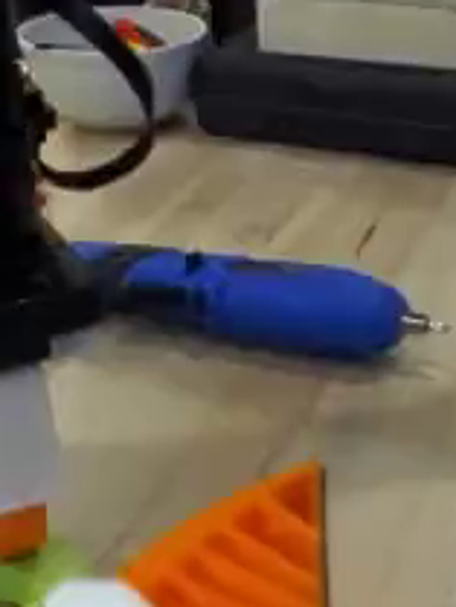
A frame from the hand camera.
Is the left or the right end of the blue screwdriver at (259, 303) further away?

the left end

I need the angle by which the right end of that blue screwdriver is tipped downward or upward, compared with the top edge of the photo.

downward by 11 degrees

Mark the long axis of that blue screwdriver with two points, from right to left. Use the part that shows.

(443, 338) and (70, 267)

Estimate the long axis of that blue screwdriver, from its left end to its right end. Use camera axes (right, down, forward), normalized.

[0.90, 0.17, -0.40]

